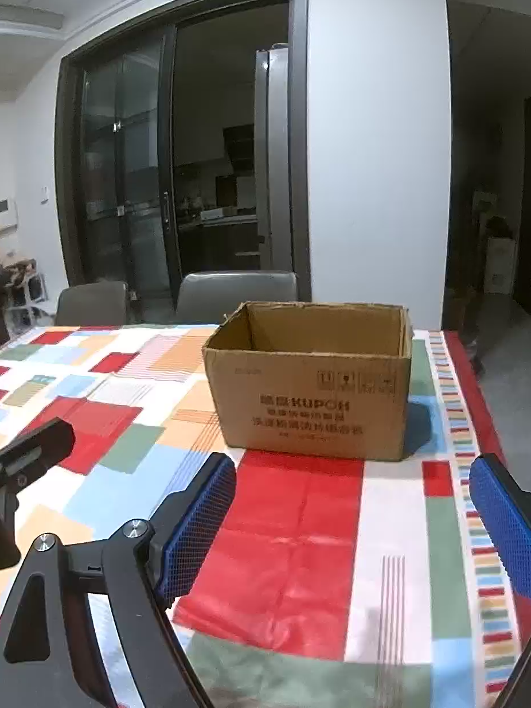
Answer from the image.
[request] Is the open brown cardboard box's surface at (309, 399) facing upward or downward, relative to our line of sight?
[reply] down
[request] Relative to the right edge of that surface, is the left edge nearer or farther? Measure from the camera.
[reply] farther
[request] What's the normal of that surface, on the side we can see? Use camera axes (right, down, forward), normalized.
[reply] (-0.32, 0.49, -0.81)
